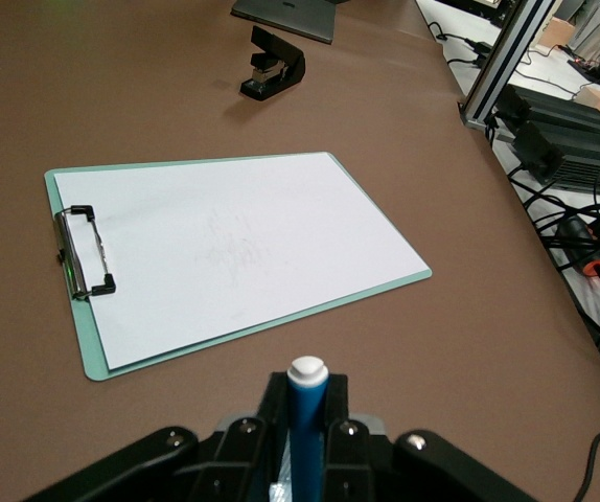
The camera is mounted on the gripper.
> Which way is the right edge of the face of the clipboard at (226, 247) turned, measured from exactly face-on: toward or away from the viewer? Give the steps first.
Normal (right, down, forward): x=0.23, y=-0.70, z=-0.68
Result: Away
